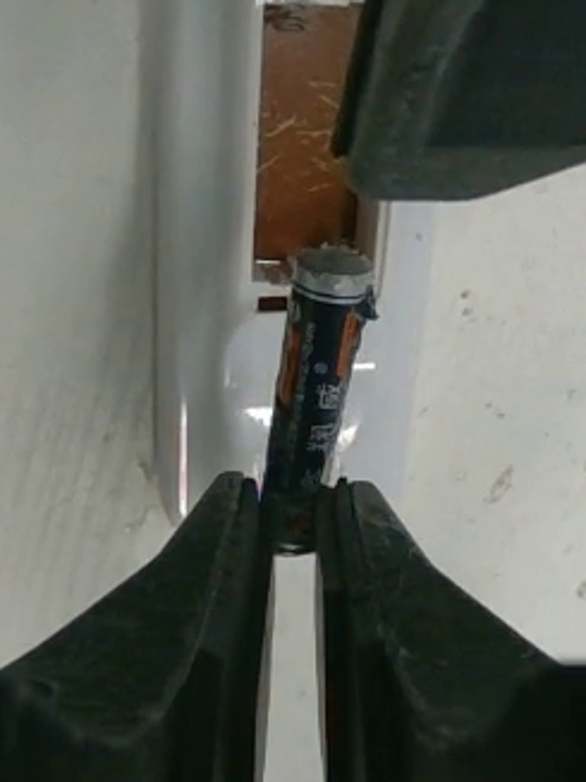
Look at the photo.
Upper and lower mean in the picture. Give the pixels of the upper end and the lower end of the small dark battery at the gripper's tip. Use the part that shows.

<341, 246> and <280, 553>

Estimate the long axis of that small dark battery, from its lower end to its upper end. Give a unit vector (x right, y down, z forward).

x=0.17, y=-0.89, z=-0.42

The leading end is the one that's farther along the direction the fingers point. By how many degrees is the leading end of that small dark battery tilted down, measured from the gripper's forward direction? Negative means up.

-64

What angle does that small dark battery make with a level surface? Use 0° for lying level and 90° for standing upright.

1 deg

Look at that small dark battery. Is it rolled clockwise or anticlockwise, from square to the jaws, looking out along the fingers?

Clockwise

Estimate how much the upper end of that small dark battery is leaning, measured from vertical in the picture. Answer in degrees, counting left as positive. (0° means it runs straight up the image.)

-11

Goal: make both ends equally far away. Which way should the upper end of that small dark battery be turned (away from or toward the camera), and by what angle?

Turn it 26 deg away from the camera

